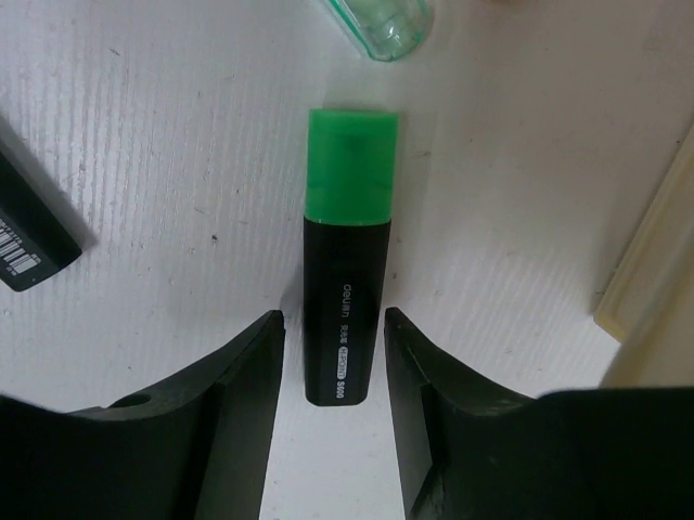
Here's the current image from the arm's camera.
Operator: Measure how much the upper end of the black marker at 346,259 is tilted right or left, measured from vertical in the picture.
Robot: 4 degrees right
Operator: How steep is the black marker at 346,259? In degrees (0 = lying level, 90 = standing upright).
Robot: 2 degrees
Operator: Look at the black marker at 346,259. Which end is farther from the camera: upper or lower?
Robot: lower
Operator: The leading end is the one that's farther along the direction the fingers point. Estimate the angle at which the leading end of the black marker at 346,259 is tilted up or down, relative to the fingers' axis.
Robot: 64 degrees up
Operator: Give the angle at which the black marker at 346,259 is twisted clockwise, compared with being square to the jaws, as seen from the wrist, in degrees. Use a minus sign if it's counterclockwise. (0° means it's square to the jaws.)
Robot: 5
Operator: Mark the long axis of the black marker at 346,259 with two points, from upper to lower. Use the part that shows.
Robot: 356,110 and 335,406
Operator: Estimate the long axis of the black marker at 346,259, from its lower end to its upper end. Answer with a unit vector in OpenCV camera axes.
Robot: x=0.07, y=-0.92, z=-0.40
